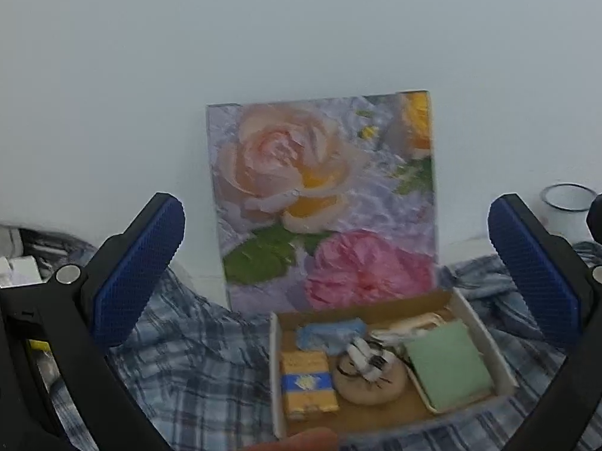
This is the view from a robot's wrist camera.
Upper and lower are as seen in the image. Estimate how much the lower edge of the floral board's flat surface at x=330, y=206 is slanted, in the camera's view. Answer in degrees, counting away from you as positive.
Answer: 10
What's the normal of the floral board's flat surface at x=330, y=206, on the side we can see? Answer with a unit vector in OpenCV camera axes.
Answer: x=-0.02, y=0.22, z=-0.98
